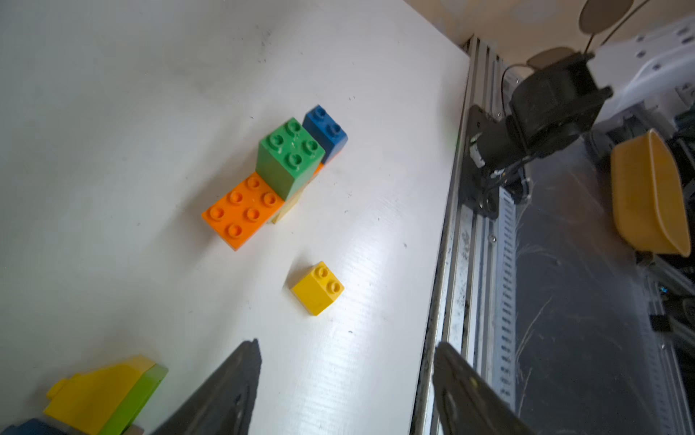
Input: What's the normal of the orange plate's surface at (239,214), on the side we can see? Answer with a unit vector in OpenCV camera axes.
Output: [0.41, -0.32, -0.85]
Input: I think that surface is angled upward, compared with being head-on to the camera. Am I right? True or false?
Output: True
